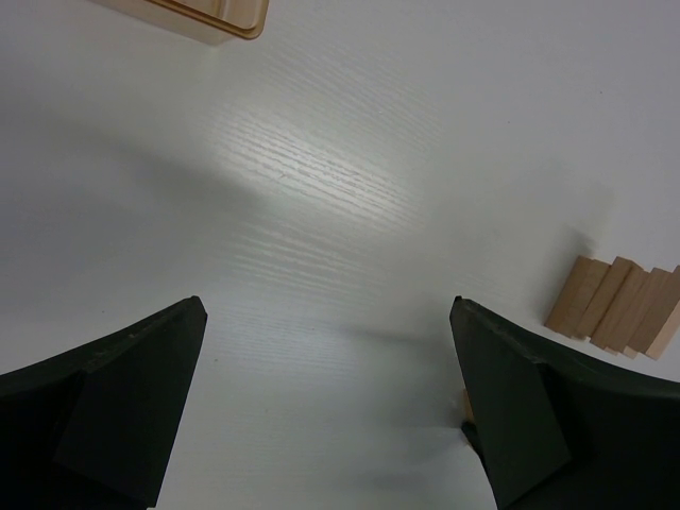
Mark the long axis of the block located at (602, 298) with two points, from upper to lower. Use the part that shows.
(625, 258) and (580, 337)
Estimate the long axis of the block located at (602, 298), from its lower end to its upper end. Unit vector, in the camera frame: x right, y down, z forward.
[0.42, -0.90, -0.14]
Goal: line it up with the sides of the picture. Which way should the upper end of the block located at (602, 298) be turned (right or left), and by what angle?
turn it 29 degrees left
